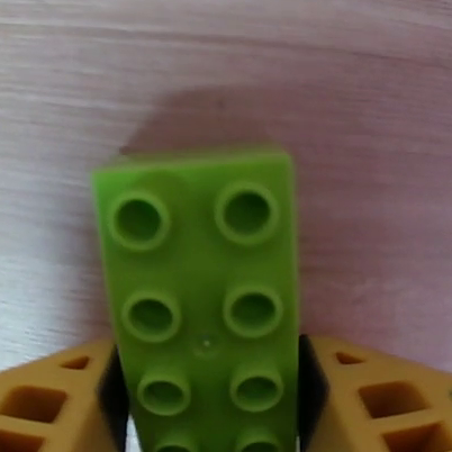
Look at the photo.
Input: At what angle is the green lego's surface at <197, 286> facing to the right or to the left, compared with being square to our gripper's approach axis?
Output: 0 deg.
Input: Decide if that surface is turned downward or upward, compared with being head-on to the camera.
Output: Downward.
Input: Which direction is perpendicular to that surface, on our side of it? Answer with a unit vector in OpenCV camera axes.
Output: x=0.03, y=0.25, z=-0.97
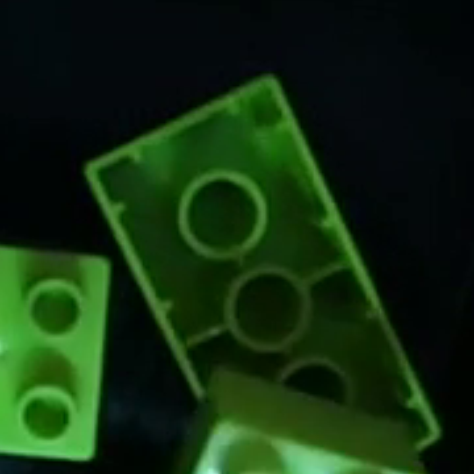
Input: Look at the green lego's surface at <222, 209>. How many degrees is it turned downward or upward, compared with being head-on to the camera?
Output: Downward by 6 deg.
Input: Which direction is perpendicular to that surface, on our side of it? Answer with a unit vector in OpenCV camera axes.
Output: x=0.09, y=0.12, z=-0.99
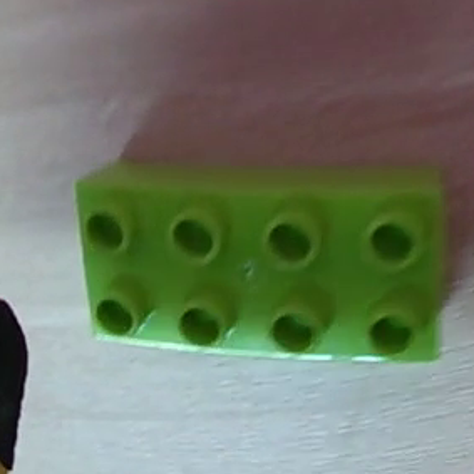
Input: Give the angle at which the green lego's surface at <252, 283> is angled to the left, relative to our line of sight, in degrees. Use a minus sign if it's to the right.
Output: 15
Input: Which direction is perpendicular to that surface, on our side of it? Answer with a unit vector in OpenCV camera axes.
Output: x=-0.26, y=0.31, z=-0.91
